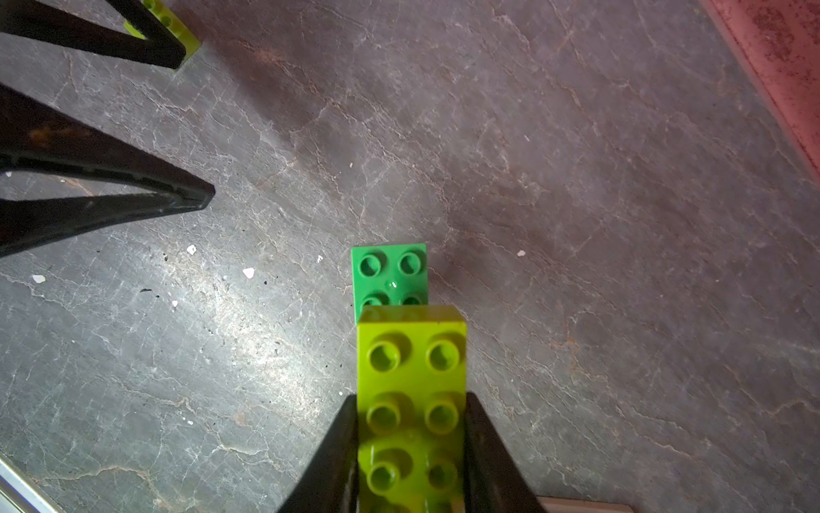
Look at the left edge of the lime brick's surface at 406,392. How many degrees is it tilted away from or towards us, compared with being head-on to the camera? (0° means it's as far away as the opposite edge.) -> 4° towards
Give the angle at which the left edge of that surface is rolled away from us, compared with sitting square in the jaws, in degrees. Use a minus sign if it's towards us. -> -4
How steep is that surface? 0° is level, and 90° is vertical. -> 2°
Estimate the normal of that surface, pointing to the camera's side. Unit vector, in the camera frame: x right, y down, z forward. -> (0.08, 0.05, -1.00)
